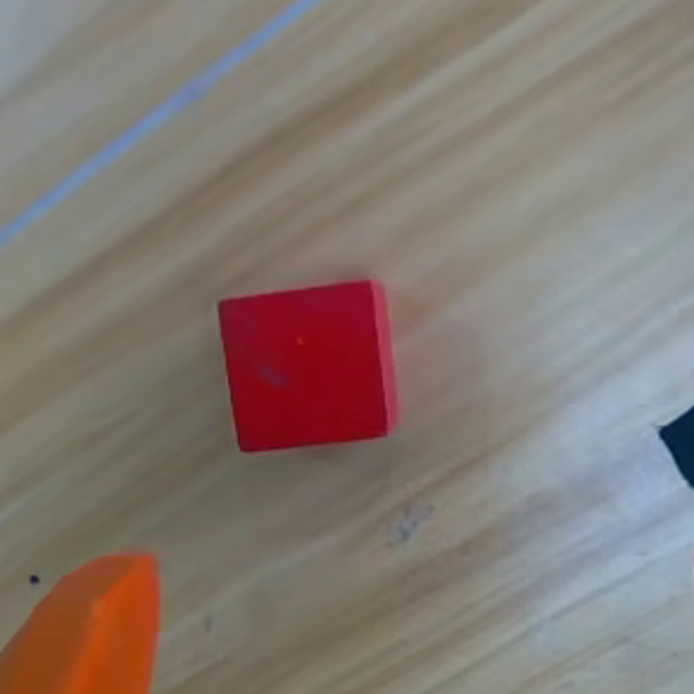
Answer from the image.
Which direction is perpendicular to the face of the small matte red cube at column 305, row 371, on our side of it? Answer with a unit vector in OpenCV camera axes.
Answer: x=-0.14, y=0.01, z=-0.99
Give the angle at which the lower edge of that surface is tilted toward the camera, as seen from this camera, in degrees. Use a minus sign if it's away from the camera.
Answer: -2
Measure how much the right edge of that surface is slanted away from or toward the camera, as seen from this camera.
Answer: toward by 10 degrees
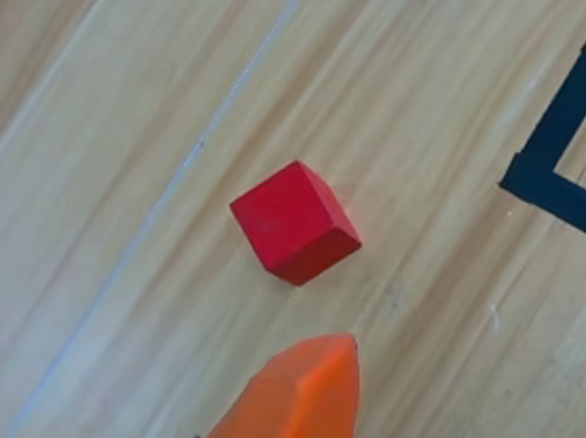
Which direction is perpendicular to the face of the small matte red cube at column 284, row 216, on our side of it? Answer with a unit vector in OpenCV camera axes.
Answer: x=-0.40, y=-0.27, z=-0.88
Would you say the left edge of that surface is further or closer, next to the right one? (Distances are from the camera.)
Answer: further
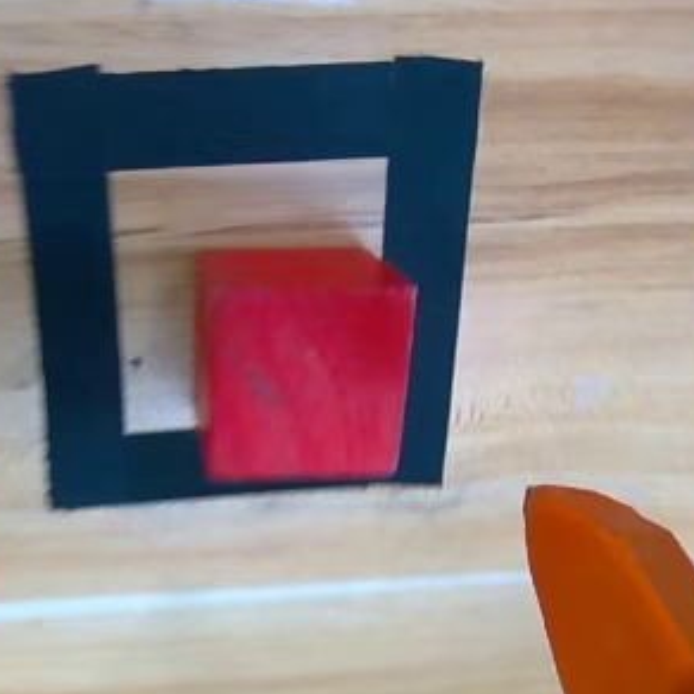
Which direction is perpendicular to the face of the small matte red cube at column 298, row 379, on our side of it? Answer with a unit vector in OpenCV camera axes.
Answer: x=0.19, y=0.33, z=-0.92
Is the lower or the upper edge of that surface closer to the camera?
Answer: upper
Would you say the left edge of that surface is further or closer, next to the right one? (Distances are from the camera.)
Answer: closer
